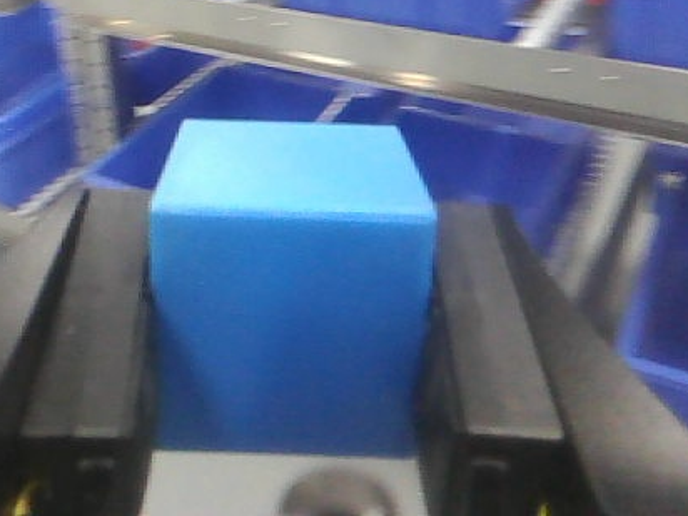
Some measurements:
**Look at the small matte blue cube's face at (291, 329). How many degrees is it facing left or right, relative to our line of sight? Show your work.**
Normal (right, down, forward): (0.08, 0.60, -0.79)
Result: right by 2°

